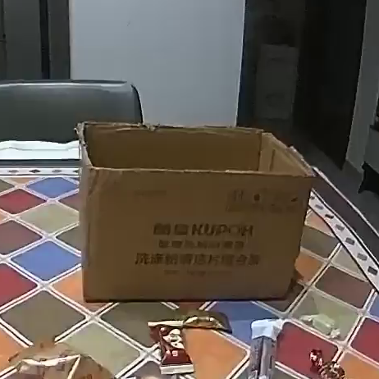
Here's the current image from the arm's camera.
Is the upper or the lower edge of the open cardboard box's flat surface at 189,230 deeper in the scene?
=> The lower edge
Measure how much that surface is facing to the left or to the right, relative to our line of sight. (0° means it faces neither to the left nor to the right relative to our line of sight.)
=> To the right by 13°
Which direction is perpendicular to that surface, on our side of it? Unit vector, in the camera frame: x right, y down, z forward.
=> x=0.20, y=0.43, z=-0.88
